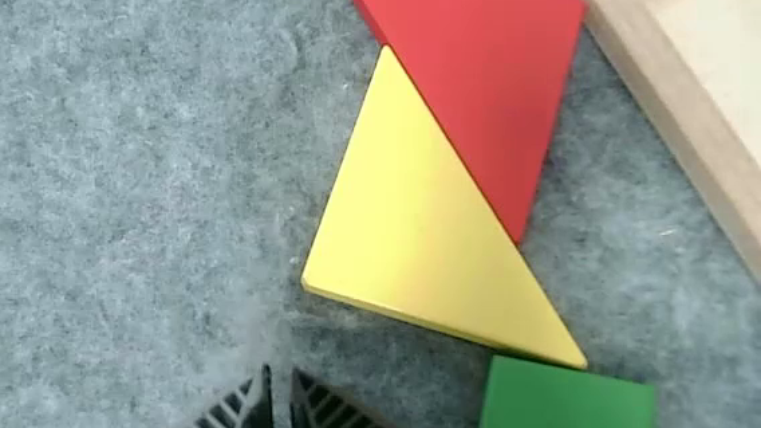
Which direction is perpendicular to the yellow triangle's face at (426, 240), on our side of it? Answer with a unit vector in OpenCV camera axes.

(-0.01, -0.38, -0.92)

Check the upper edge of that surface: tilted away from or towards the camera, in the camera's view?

away

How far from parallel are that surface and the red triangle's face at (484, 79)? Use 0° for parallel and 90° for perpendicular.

3°

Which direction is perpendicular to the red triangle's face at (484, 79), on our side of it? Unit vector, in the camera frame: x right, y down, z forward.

(-0.04, -0.35, -0.94)

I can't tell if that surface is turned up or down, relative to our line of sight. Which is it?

up

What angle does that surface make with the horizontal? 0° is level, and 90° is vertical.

1°

